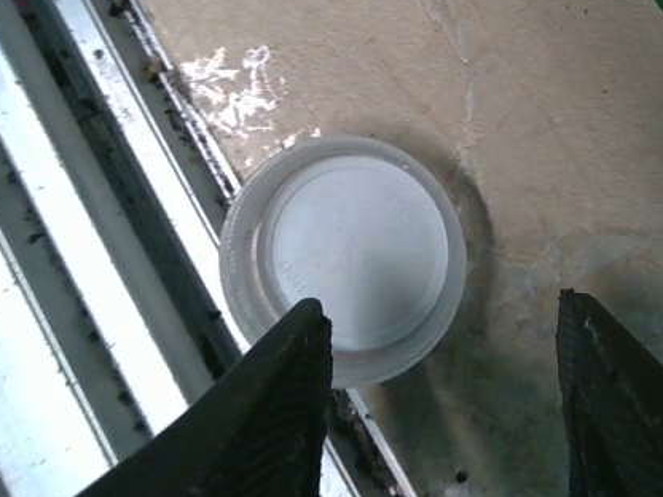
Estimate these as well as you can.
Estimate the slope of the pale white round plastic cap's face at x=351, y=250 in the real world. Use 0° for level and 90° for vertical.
0 degrees

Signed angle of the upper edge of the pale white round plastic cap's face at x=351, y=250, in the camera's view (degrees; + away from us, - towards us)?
-8

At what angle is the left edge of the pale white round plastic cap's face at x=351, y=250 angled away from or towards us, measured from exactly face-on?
11 degrees away

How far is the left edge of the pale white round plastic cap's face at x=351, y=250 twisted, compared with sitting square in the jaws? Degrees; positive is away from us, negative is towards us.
2

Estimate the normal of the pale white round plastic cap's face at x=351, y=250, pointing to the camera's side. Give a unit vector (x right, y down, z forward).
x=-0.22, y=0.13, z=-0.97

